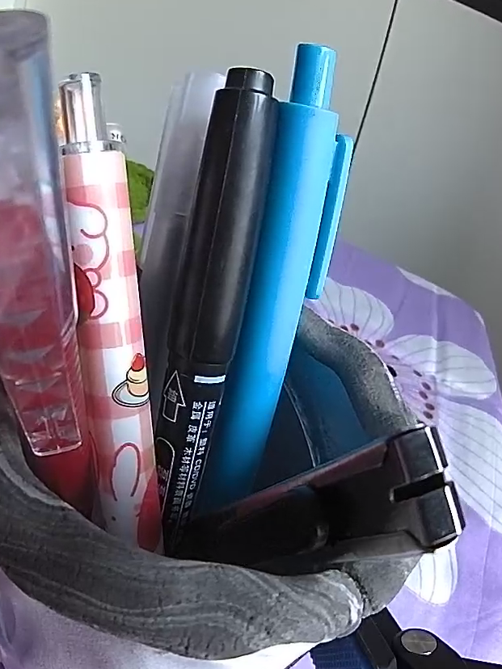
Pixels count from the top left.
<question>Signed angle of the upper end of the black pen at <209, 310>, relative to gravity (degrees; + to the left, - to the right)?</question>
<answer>6</answer>
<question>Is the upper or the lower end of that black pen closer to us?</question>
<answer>The upper end.</answer>
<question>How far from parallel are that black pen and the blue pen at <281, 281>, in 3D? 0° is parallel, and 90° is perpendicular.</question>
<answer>4 degrees.</answer>
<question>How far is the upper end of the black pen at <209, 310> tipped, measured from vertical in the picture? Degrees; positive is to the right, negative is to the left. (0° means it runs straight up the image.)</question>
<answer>10</answer>
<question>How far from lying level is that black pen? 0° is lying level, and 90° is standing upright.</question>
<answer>73 degrees.</answer>
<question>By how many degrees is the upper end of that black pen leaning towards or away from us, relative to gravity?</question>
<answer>Away from us by 16 degrees.</answer>
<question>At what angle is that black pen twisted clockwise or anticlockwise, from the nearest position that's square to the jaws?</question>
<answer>Clockwise by 8 degrees.</answer>
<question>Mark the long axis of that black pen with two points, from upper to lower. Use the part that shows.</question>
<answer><249, 68> and <161, 553></answer>
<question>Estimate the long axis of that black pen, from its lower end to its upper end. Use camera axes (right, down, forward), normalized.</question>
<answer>(0.21, -0.94, -0.26)</answer>
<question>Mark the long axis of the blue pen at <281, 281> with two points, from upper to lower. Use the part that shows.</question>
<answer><325, 46> and <219, 515></answer>
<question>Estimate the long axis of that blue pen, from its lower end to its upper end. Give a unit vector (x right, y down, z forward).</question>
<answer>(0.22, -0.92, -0.32)</answer>
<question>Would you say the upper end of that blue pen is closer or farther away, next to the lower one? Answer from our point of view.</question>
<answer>Closer.</answer>
